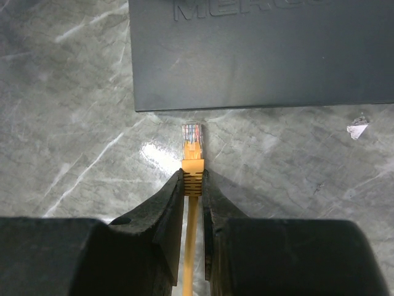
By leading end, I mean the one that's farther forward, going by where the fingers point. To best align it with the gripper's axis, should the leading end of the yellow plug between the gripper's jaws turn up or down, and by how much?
Turn it down by 45 deg
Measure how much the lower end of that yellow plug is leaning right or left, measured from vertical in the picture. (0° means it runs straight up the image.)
Left by 2 deg
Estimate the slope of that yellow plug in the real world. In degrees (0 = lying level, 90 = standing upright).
2 deg
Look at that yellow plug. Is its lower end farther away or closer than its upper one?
Farther away
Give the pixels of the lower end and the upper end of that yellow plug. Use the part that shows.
(188,295) and (195,123)
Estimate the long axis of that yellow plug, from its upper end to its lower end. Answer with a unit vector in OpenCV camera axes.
[-0.04, 0.99, 0.10]
